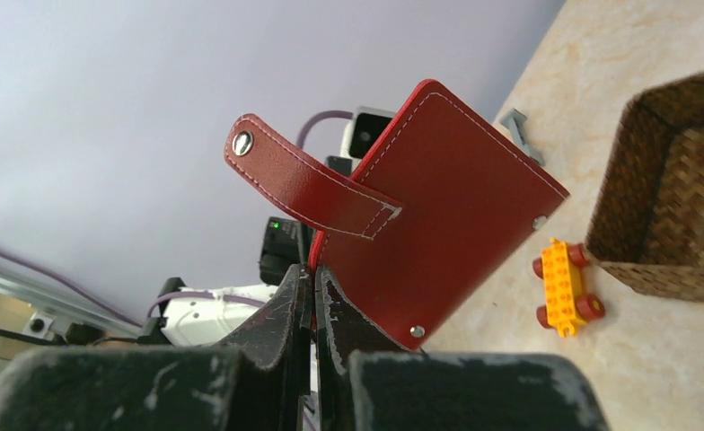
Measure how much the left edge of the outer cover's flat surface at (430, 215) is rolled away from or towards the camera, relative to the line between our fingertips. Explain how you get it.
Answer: Normal (right, down, forward): [0.22, 0.43, -0.88]
Line between the fingertips: [1.00, 0.01, 0.08]
Result: towards the camera by 8°
